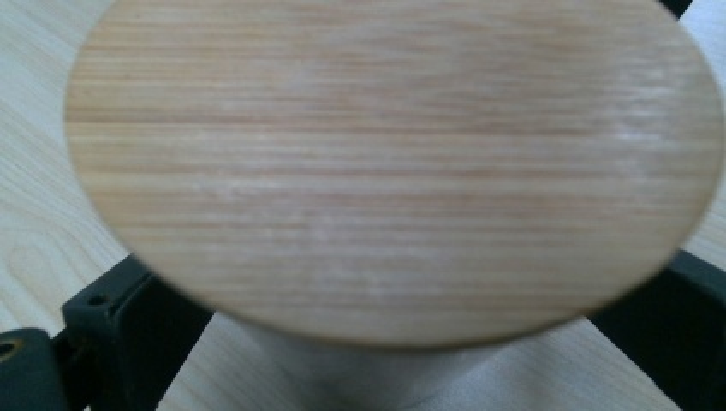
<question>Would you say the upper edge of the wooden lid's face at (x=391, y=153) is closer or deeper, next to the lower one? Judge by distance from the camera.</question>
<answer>deeper</answer>
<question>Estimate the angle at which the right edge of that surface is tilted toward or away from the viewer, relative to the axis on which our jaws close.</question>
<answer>1° toward</answer>
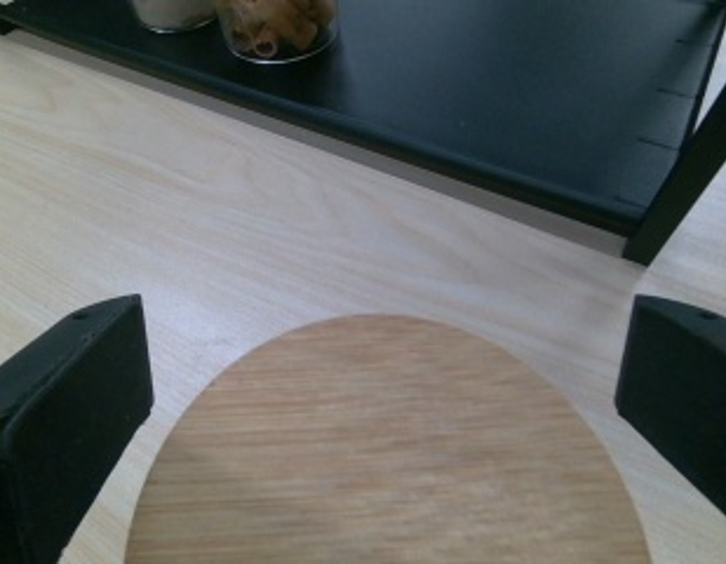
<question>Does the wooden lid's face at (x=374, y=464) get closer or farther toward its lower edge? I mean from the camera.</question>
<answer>closer</answer>
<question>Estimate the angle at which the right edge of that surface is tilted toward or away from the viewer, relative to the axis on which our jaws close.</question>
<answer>4° toward</answer>
